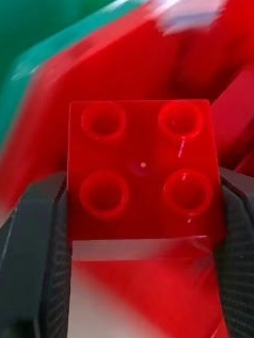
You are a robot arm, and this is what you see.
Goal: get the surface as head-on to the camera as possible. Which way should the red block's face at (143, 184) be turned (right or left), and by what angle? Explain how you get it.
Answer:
Normal (right, down, forward): [-0.04, -0.36, -0.93]
Result: 0 degrees.
